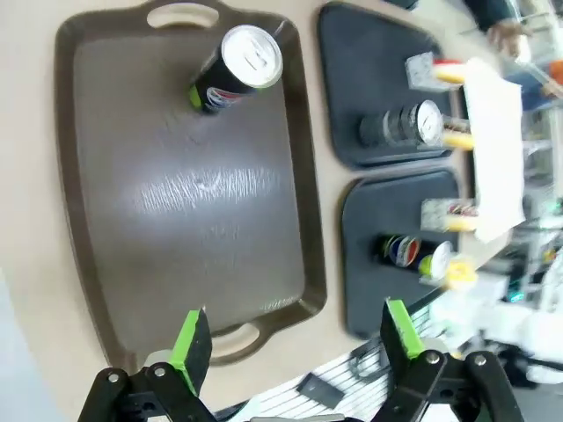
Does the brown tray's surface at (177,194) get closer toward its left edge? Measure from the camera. yes
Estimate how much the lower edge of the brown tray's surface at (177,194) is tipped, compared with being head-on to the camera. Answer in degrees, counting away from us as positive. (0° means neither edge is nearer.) 2
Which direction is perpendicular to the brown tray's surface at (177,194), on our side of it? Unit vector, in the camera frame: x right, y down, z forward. (0.50, 0.08, -0.86)
